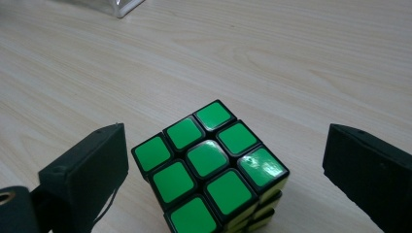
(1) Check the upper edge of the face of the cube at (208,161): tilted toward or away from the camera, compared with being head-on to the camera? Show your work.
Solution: Normal (right, down, forward): (-0.11, -0.55, -0.83)
Result: Away from the camera.
